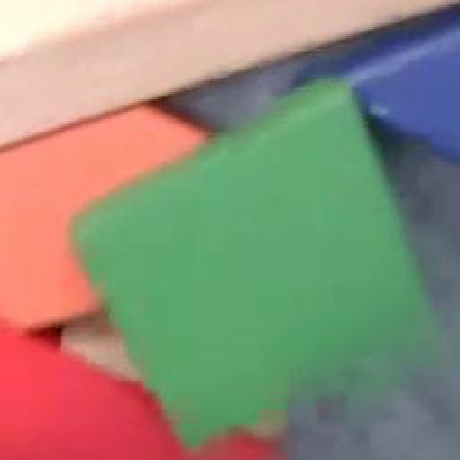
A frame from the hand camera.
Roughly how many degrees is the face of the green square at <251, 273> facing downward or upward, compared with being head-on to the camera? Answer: 20° downward
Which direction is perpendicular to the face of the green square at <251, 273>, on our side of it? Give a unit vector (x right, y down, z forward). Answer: x=0.21, y=0.28, z=-0.94
